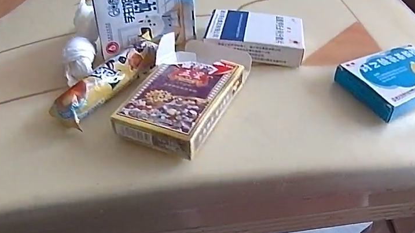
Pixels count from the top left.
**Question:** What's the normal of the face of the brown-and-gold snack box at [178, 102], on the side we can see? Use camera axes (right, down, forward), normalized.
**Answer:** (0.00, -0.73, -0.68)

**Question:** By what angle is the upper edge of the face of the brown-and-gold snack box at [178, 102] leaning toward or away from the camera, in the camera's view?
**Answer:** 49 deg away from the camera.

